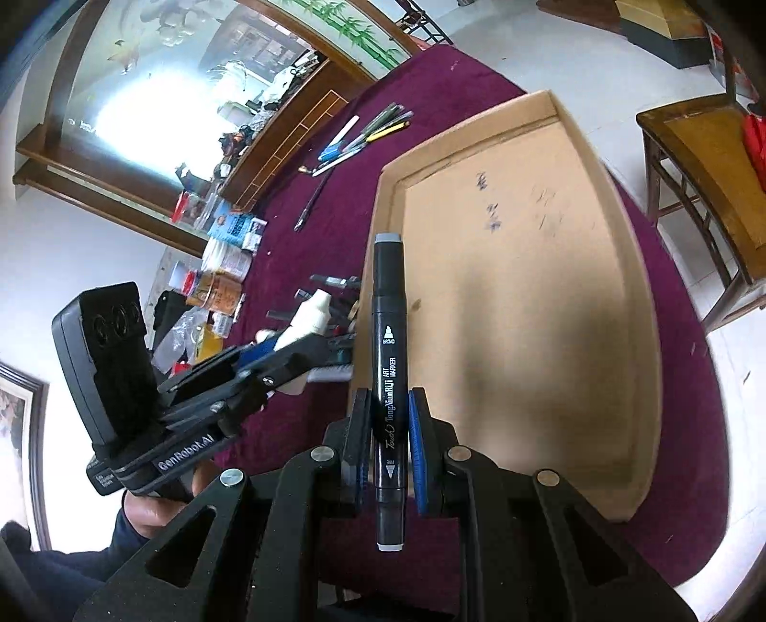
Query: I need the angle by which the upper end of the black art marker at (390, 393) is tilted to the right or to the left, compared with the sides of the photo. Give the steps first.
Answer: Ends: upper (387, 233); lower (391, 551)
Result: 1° left.
